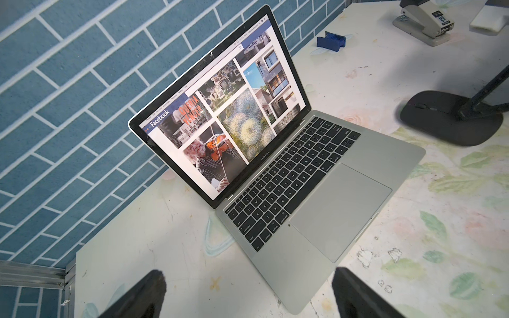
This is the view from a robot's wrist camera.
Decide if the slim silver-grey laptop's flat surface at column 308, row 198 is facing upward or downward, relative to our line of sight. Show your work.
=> Normal (right, down, forward): [-0.33, -0.57, -0.75]
Result: up
